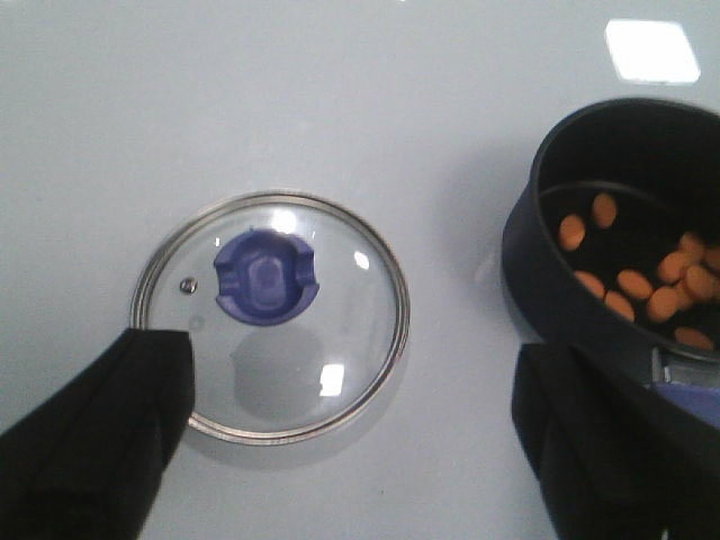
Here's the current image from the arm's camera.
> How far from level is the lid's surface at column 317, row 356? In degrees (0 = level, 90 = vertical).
0 deg
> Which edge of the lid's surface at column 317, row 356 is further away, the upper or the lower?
the upper edge
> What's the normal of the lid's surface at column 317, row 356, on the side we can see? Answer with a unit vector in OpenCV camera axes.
(0.06, -0.44, -0.90)
